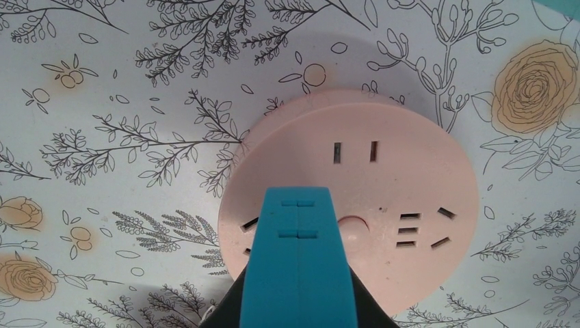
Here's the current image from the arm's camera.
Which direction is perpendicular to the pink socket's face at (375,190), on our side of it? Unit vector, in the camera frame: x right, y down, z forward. [0.04, 0.41, -0.91]
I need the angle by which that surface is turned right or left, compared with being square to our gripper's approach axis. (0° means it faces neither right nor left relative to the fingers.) 3 degrees right
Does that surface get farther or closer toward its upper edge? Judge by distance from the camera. Closer
